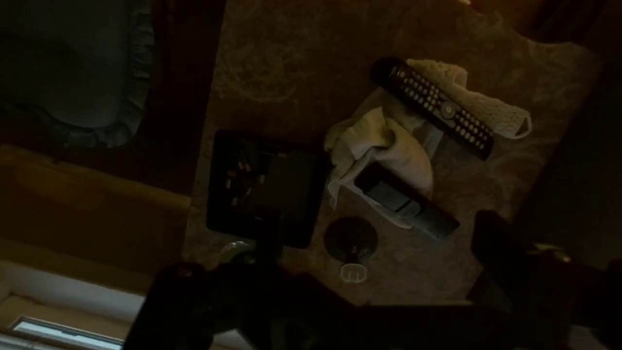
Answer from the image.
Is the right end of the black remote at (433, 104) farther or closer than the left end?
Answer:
Farther.
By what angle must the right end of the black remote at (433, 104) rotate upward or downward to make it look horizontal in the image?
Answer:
Turn it 37 degrees upward.
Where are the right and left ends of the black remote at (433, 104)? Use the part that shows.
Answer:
(494, 150) and (376, 61)
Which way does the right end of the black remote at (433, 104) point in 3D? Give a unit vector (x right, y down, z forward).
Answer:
(0.82, 0.52, 0.23)
